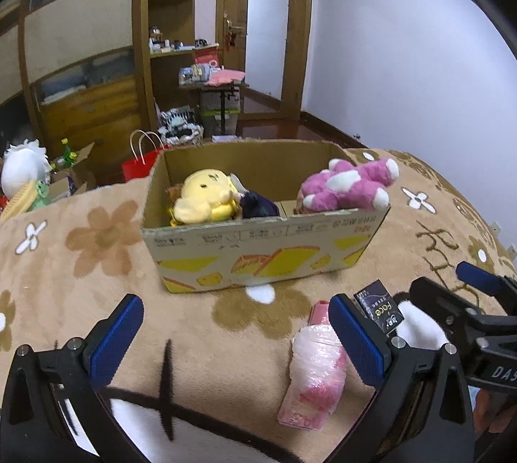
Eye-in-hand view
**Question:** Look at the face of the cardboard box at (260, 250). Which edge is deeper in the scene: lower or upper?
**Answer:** lower

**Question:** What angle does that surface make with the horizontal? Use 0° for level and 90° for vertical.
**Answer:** 89 deg

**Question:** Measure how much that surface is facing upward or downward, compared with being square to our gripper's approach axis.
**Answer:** down by 34 deg

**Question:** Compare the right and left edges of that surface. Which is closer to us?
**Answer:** left

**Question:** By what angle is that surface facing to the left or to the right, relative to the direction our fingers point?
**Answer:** right by 10 deg

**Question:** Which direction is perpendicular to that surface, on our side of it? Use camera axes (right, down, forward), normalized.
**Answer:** x=0.21, y=0.75, z=-0.63

